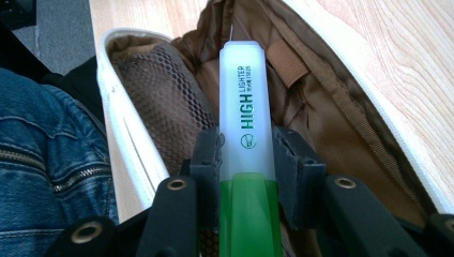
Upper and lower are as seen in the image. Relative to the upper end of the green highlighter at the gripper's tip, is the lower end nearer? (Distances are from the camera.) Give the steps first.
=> Ends: lower (249, 256); upper (243, 40)
Axis, upper to lower (right, down, forward): x=-0.02, y=0.87, z=-0.50
Result: Yes.
